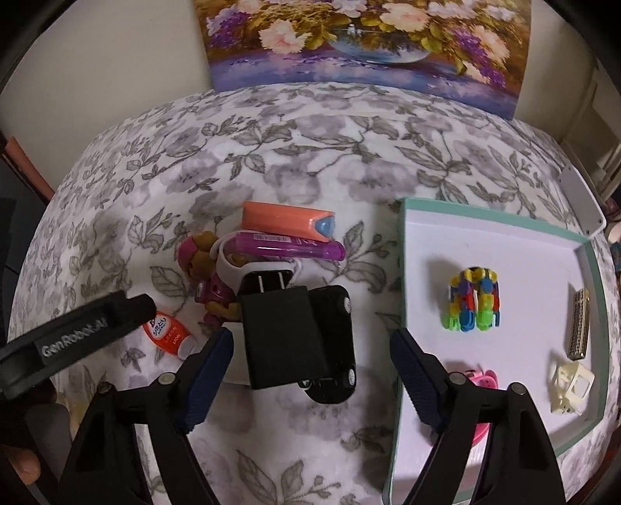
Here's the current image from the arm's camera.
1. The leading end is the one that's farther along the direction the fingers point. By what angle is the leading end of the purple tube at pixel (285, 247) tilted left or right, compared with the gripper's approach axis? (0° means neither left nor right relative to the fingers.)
75 degrees right
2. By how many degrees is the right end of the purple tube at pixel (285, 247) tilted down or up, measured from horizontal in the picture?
6 degrees down
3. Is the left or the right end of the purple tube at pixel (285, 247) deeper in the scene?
right
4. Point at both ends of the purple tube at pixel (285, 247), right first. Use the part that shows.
(346, 254) and (224, 241)
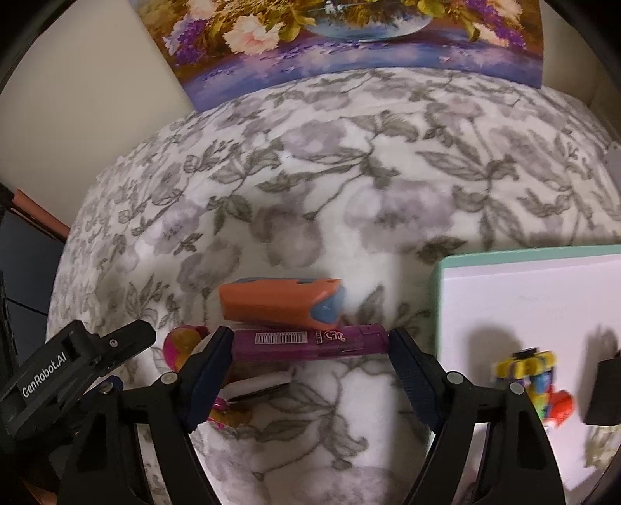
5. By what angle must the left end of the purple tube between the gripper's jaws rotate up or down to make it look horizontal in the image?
turn it 2 degrees up
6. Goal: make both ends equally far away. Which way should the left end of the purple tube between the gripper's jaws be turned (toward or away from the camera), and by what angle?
turn it 4 degrees away from the camera
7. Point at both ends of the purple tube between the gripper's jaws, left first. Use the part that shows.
(232, 345) and (388, 339)
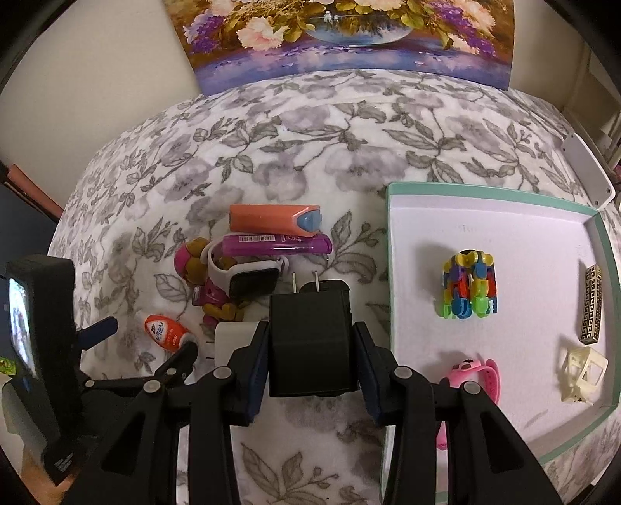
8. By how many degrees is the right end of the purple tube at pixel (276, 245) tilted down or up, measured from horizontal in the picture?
1 degree up
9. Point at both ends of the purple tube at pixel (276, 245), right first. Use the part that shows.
(332, 245) and (220, 246)
